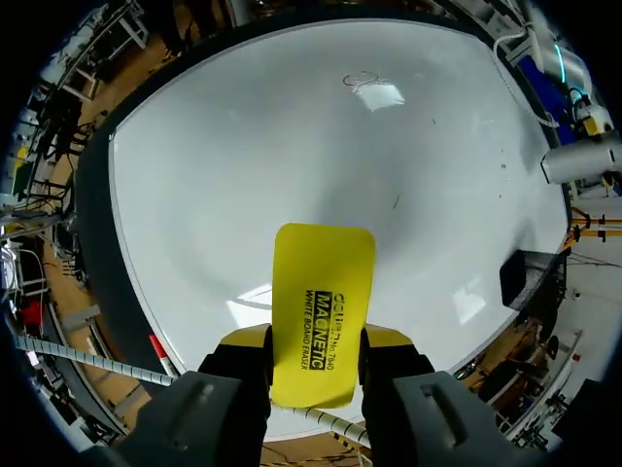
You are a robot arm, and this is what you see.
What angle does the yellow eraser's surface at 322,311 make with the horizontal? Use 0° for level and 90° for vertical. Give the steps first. Normal (right, down, forward): x=0.04, y=-0.11, z=-0.99
Up: x=0.00, y=0.00, z=-1.00
Result: 6°
